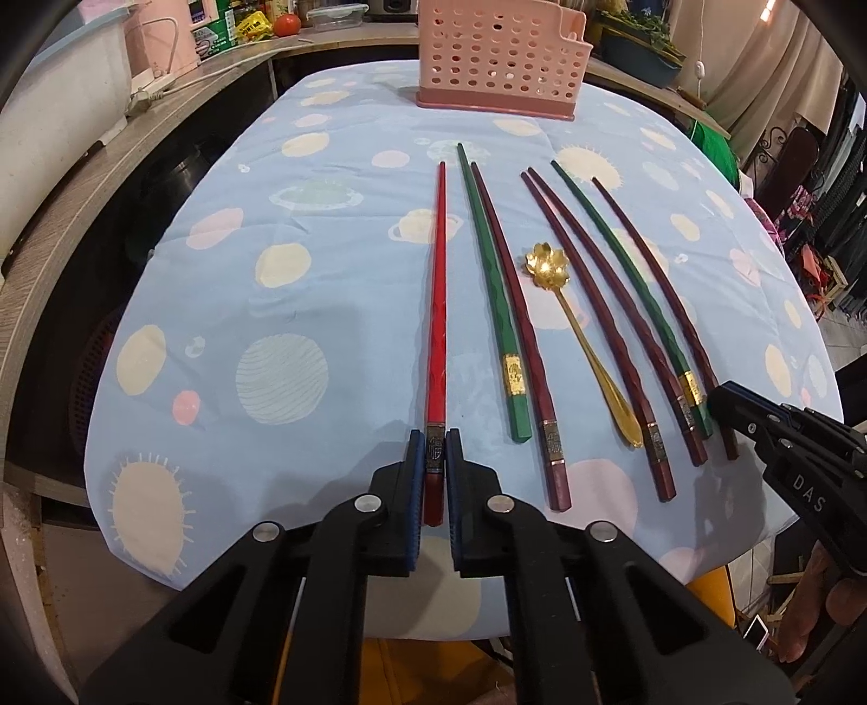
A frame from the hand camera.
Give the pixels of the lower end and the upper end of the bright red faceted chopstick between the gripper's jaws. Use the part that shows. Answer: (432, 527) and (442, 161)
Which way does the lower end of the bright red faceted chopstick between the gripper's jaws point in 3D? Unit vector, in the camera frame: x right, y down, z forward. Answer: x=-0.03, y=0.87, z=-0.49
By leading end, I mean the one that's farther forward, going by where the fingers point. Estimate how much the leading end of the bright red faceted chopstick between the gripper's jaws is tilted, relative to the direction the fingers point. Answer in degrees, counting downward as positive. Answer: -45
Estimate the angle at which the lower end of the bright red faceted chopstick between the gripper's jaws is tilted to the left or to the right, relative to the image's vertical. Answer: Left by 2 degrees
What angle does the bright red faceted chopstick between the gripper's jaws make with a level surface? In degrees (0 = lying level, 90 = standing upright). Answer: 3 degrees
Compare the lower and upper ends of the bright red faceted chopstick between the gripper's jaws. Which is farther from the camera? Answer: Upper
